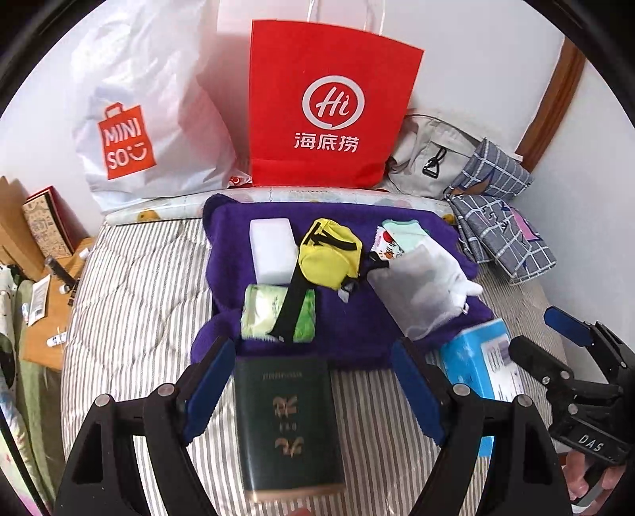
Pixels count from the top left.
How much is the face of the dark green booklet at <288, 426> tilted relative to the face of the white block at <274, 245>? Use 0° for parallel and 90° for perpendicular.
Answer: 4°.
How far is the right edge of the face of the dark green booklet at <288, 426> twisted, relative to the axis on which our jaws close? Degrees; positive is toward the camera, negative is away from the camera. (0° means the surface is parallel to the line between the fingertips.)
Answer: -8
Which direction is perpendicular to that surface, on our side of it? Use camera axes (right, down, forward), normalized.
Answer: x=0.16, y=-0.60, z=-0.79
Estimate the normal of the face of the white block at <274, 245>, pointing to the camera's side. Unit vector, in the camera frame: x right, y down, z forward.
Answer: x=0.21, y=-0.55, z=-0.81
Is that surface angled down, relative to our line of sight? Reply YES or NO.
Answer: NO
